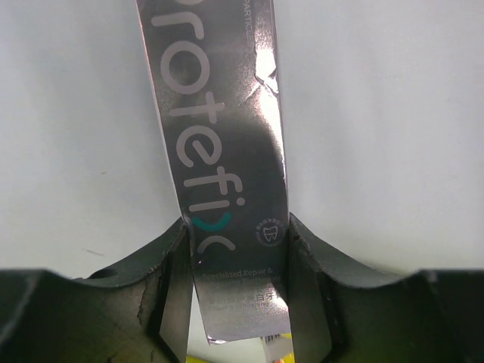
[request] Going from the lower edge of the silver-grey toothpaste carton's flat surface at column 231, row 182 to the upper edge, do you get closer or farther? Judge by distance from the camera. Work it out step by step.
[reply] Normal (right, down, forward): [0.06, 0.28, -0.96]
Result: Closer
